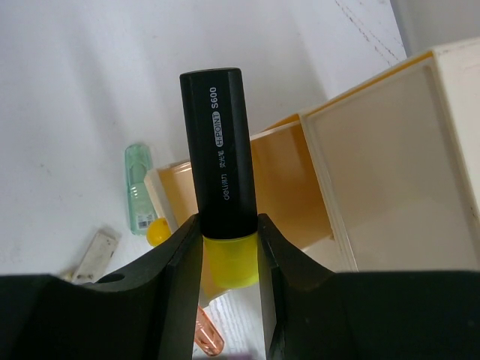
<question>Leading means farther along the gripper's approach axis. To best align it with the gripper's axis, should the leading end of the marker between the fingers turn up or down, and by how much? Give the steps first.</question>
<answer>Ends: upper (203, 70); lower (237, 287)
Axis, lower to upper (right, down, forward): x=-0.12, y=-0.93, z=-0.36
Fingers: x=0.00, y=-0.76, z=0.65
Result: Turn it 62° down.</answer>
